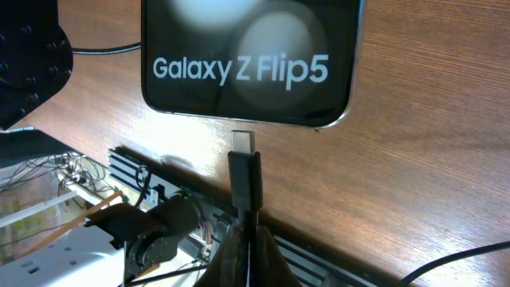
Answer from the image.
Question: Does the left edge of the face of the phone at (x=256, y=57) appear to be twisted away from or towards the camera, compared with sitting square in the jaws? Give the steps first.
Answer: Normal (right, down, forward): (-0.38, 0.15, -0.91)
Line between the fingertips: (1.00, 0.01, 0.00)
Result: Away

